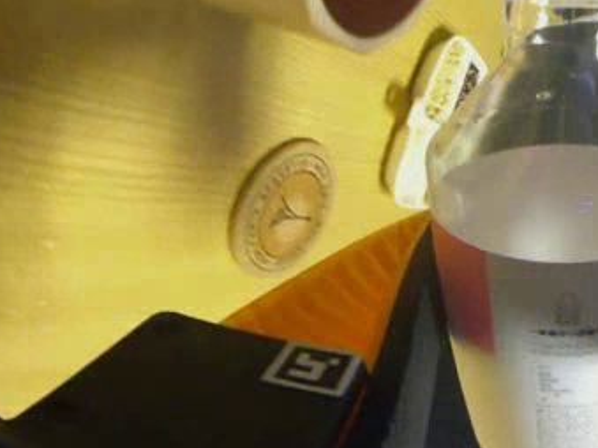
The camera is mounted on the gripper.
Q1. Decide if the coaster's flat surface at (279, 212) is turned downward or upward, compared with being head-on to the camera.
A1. down

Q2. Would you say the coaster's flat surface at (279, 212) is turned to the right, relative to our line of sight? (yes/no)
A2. yes

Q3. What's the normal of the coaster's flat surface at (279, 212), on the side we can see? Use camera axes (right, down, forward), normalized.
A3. x=0.78, y=0.31, z=-0.54

